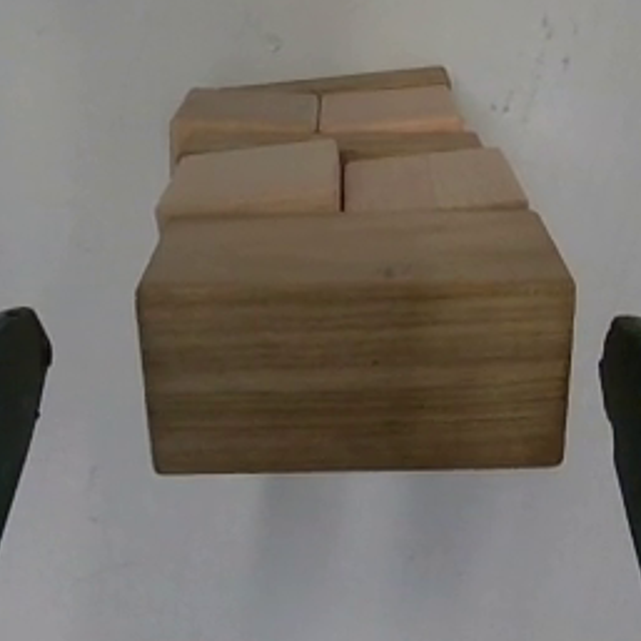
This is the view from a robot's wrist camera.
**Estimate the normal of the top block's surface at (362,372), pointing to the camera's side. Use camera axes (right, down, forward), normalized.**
x=-0.02, y=0.42, z=-0.91

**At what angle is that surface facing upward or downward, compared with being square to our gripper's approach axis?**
Upward by 31 deg.

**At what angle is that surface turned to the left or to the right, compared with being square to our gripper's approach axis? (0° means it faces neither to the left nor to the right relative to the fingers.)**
To the right by 2 deg.

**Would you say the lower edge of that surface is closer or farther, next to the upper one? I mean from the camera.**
Farther.

